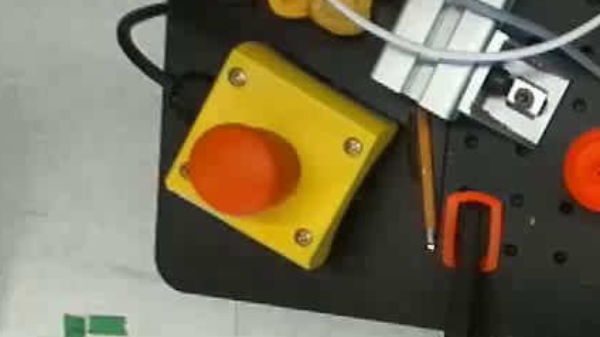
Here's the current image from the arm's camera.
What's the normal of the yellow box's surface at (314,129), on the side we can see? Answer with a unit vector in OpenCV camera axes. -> [-0.22, -0.08, -0.97]
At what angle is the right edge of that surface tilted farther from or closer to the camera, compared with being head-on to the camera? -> 12 deg closer to the camera.
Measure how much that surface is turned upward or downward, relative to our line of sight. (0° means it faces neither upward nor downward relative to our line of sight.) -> 7 deg upward.
